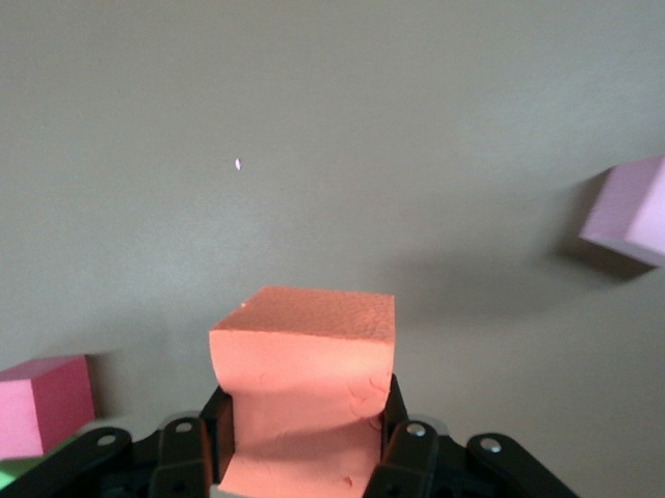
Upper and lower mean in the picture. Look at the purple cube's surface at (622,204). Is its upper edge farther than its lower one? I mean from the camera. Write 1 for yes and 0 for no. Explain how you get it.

Normal (right, down, forward): x=-0.92, y=-0.39, z=0.08
Result: 1

